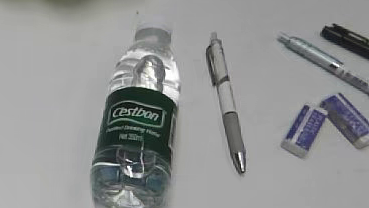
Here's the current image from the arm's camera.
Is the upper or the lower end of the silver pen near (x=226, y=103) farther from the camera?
the upper end
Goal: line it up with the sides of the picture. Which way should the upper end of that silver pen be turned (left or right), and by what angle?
turn it 14° right
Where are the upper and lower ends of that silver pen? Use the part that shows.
(x=209, y=33) and (x=243, y=174)
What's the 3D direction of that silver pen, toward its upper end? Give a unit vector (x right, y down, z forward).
(-0.16, -0.81, 0.56)
